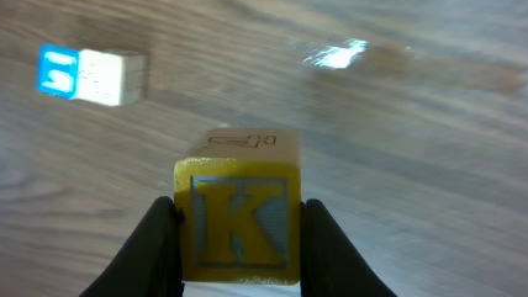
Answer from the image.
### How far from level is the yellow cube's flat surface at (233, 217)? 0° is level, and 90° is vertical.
14 deg.

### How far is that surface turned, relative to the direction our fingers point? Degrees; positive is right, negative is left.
-3

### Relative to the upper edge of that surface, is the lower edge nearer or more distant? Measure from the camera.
More distant.

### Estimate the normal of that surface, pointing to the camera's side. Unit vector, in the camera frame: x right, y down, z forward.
(-0.03, 0.19, -0.98)

